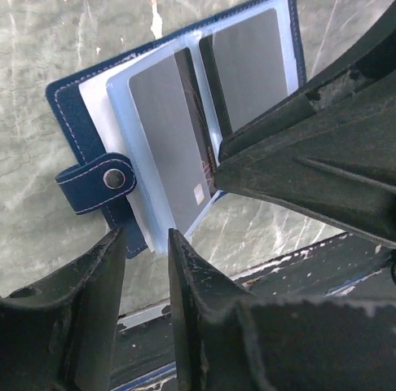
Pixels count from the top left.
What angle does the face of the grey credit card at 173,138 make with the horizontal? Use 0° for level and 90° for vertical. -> 24°.
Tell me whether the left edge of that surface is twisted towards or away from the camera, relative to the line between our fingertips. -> Towards the camera.
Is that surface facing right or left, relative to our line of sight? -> Right.
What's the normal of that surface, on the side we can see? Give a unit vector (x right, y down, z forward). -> x=0.81, y=0.12, z=-0.57
